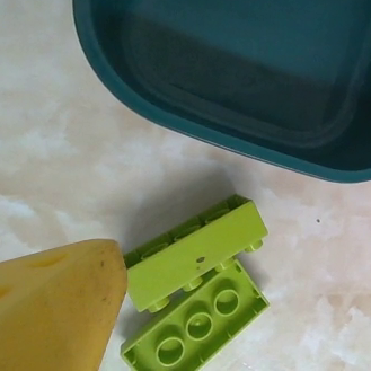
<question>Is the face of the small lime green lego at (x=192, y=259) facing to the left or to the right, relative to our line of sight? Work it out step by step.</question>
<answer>Normal (right, down, forward): [0.13, 0.08, -0.99]
Result: Right</answer>
